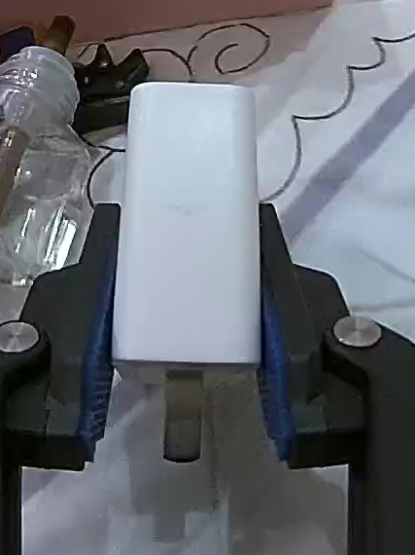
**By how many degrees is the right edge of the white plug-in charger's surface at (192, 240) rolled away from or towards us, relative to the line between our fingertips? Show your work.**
Normal (right, down, forward): x=0.04, y=-0.25, z=-0.97
Line between the fingertips: x=1.00, y=-0.01, z=0.05
Result: 0°.

